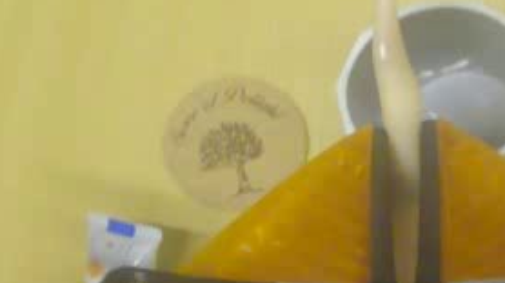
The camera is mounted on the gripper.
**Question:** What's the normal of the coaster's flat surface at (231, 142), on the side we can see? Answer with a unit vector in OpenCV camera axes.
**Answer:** (-0.43, -0.14, -0.89)

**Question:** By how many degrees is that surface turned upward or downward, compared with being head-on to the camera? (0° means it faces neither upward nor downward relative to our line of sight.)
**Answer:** Up by 9 degrees.

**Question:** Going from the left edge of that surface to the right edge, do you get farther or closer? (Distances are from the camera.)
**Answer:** Closer.

